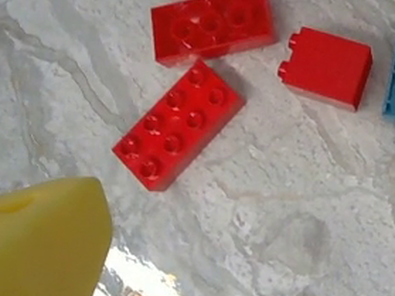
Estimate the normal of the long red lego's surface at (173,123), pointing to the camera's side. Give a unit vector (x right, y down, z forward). x=-0.31, y=-0.07, z=-0.95
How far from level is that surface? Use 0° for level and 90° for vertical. 2 degrees.
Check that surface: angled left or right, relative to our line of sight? Left.
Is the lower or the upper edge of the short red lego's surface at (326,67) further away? Upper.
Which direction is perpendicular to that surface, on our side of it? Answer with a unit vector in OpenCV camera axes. x=-0.34, y=-0.08, z=-0.94
